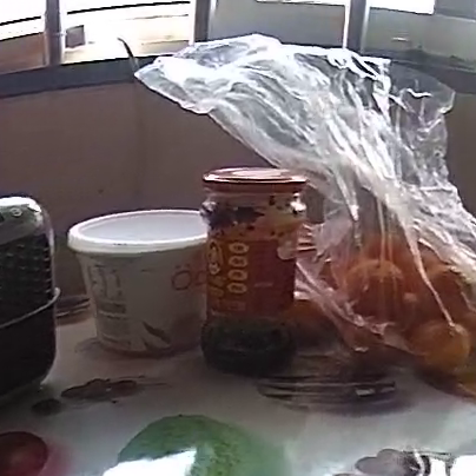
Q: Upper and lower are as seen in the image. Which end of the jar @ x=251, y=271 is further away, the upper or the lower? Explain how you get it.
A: Ends: upper x=257, y=167; lower x=245, y=375
Axis, lower to upper (right, down, forward): (0.03, -0.97, -0.24)
Result: The lower end
